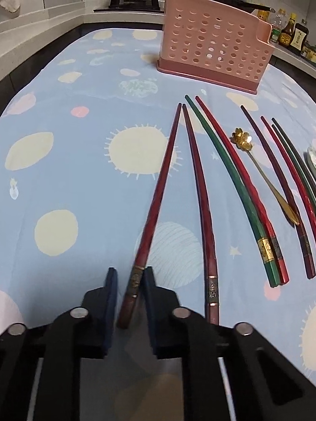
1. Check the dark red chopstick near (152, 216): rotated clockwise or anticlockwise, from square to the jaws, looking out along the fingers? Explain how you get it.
Ends: upper (179, 103); lower (121, 328)
Axis, lower to upper (right, down, forward): [0.21, -0.83, 0.52]
Fingers: [-0.14, -0.22, 0.96]
Result: Clockwise
